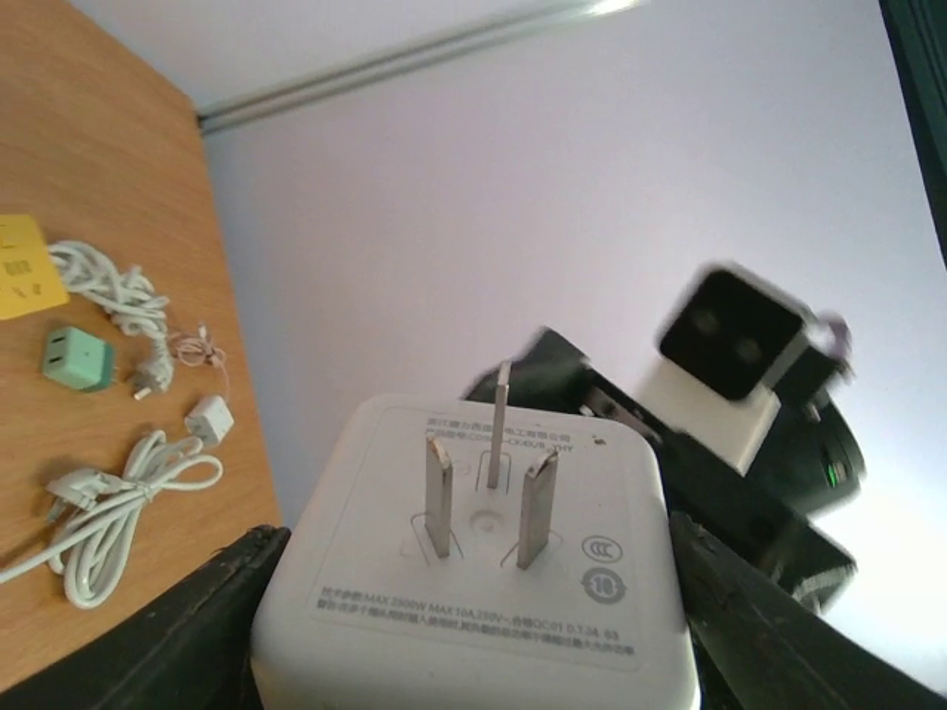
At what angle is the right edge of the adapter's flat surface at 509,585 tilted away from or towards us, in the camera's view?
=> 7 degrees away from us
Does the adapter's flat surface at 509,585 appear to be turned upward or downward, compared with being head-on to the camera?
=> Upward
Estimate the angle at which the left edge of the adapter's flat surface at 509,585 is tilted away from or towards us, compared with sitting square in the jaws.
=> 3 degrees towards us
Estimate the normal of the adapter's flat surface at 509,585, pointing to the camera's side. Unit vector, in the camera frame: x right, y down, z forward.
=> (0.06, -0.82, -0.58)
